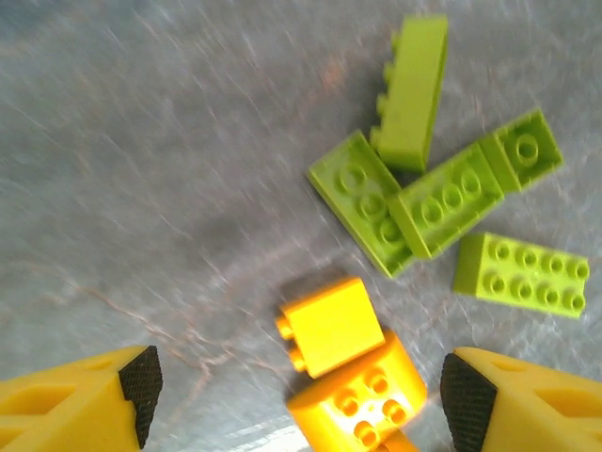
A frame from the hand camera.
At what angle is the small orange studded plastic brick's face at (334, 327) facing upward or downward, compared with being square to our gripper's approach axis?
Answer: up by 31 degrees
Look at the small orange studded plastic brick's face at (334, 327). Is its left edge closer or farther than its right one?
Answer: closer
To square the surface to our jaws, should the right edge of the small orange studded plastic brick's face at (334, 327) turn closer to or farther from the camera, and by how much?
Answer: turn it closer to the camera by 13 degrees
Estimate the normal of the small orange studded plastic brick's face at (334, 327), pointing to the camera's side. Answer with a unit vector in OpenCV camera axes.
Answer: (0.21, -0.09, -0.97)
